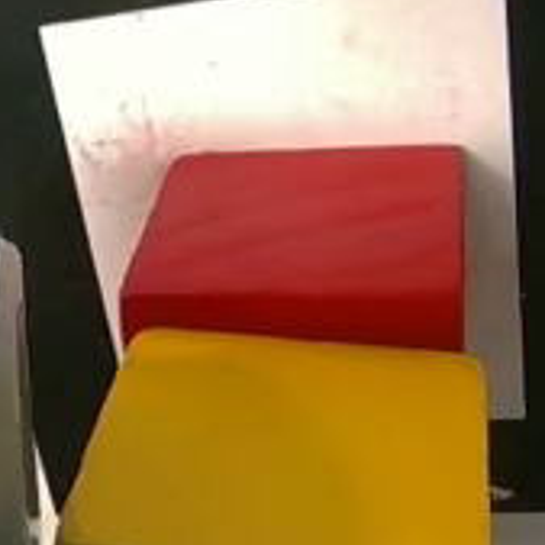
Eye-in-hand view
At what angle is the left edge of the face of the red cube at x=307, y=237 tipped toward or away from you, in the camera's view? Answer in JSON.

{"direction": "away", "degrees": 5}

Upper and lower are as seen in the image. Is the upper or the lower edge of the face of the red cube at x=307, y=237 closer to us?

the lower edge

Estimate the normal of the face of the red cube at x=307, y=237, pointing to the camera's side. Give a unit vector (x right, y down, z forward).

(-0.05, -0.87, -0.49)

